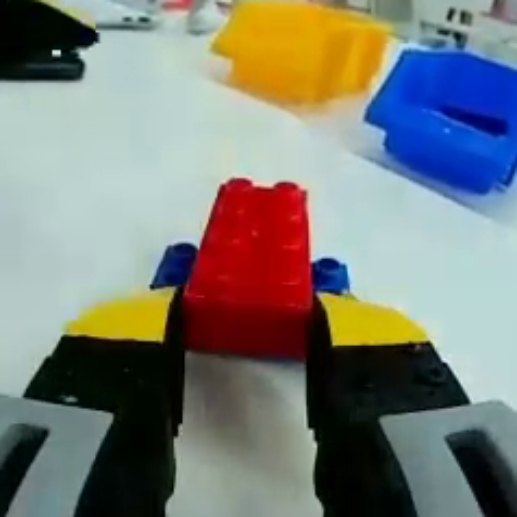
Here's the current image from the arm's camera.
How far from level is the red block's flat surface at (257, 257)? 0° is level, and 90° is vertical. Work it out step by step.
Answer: Normal (right, down, forward): [-0.03, -0.75, -0.66]
Up: [0.19, -0.78, -0.59]
Result: 13°
